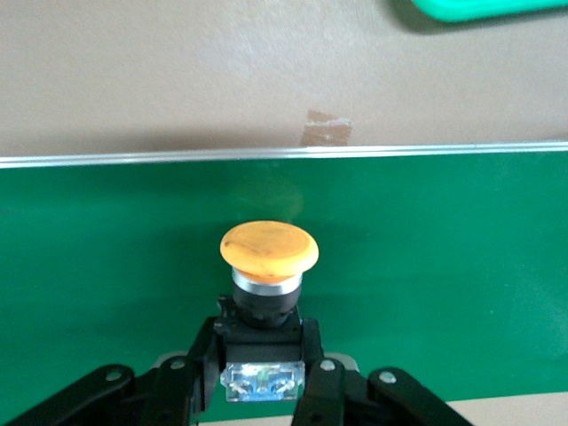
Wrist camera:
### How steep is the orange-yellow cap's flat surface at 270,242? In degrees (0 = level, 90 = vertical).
80°

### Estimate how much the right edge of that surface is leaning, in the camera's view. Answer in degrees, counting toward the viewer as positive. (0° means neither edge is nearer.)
-4

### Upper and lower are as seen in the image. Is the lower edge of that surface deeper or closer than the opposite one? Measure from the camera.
closer

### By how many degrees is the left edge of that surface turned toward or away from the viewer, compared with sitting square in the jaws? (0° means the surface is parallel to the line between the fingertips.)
4° toward

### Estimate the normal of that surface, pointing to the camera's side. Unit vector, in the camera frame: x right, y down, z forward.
x=0.06, y=-0.88, z=-0.47

